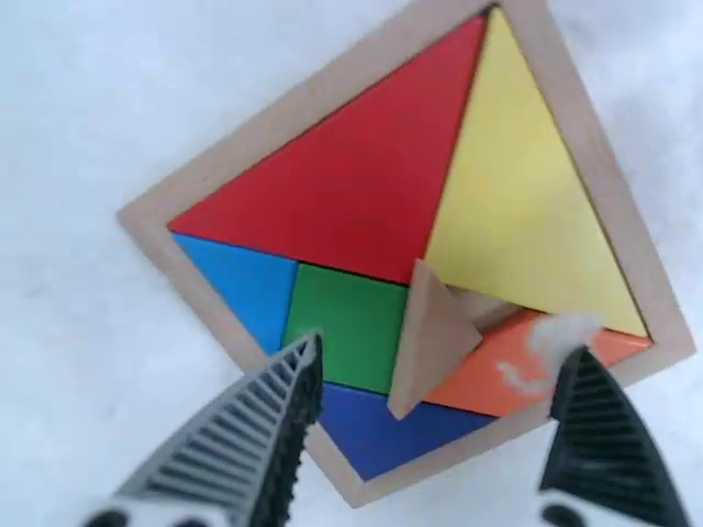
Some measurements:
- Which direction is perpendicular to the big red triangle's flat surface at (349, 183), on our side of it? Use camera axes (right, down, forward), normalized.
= (-0.02, 0.32, -0.95)
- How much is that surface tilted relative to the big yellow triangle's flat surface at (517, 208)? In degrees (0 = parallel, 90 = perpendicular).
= 3°.
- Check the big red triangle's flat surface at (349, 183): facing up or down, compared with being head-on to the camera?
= Down.
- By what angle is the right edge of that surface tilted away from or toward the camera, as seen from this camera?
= 1° toward.
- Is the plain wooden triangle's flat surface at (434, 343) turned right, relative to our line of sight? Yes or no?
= Yes.
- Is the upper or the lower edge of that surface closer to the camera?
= Upper.
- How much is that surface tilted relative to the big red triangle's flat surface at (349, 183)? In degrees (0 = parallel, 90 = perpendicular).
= 16°.
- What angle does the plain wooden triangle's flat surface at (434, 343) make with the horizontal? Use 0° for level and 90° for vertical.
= 16°.
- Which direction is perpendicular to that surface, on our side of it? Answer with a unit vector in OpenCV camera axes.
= (0.26, 0.29, -0.92)
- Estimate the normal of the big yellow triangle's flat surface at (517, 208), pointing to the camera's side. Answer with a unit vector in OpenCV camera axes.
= (0.03, 0.32, -0.95)
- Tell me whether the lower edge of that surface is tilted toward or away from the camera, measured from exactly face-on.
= Away.
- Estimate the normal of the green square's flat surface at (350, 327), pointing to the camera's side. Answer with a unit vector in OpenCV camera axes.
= (-0.03, 0.35, -0.94)
